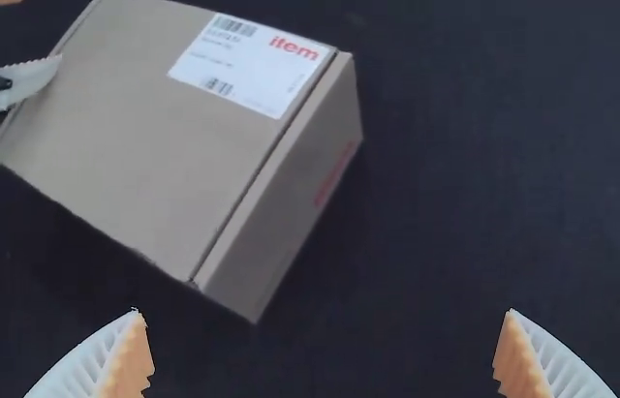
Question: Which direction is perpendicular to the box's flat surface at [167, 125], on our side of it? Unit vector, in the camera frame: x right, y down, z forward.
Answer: (-0.15, -0.38, -0.91)

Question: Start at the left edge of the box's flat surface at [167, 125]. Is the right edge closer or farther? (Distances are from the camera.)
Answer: closer

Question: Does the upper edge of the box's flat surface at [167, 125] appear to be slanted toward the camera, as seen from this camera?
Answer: no

